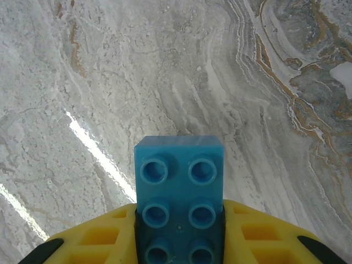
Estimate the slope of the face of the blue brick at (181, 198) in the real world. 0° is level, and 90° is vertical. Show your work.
Normal (right, down, forward): [-0.03, 0.09, -1.00]
Up: [-0.07, 0.12, -0.99]
Result: 3 degrees

